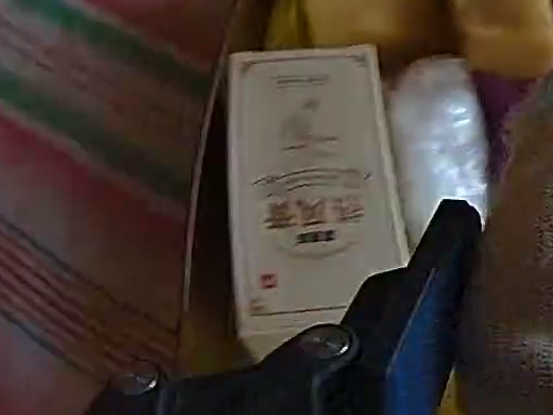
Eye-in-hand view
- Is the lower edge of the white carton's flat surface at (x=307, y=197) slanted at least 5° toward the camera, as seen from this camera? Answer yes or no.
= Yes.
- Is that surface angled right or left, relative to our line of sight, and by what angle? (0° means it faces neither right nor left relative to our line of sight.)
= 5° left.
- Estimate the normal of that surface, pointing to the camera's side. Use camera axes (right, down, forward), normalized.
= [-0.12, -0.44, -0.89]
